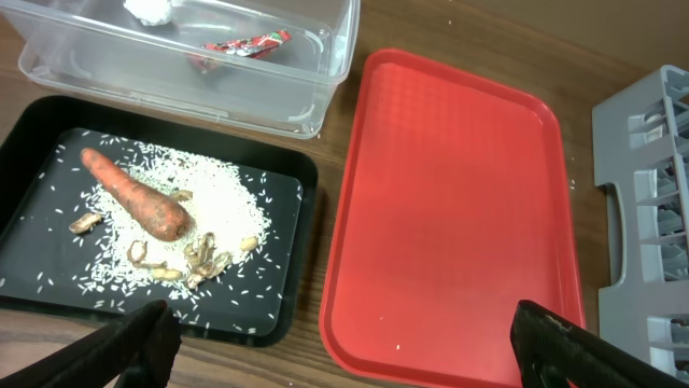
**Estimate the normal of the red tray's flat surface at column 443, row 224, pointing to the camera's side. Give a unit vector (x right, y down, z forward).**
x=0.24, y=-0.38, z=-0.89

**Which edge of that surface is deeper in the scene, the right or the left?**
The right edge.

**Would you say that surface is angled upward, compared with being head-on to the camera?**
Yes.

